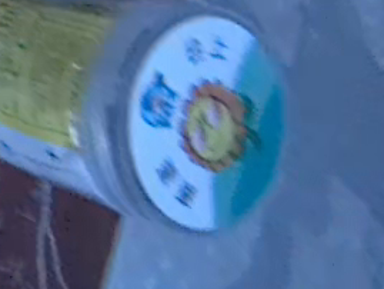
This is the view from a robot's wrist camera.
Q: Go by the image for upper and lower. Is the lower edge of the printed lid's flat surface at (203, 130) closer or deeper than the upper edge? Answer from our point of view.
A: Deeper.
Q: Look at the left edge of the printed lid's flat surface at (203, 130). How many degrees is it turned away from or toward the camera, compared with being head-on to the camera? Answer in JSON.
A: {"direction": "toward", "degrees": 56}
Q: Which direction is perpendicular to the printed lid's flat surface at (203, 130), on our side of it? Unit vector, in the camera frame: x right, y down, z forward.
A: x=0.80, y=0.22, z=-0.55
